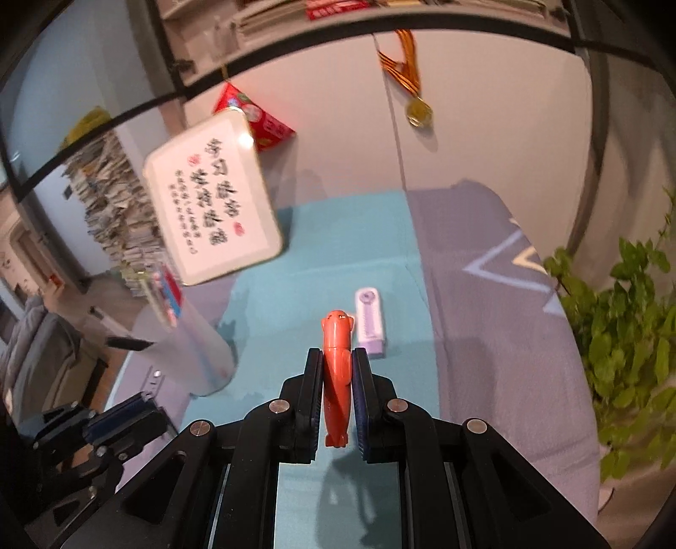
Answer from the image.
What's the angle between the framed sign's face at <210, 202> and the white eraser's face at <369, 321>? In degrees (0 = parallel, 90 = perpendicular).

64 deg.

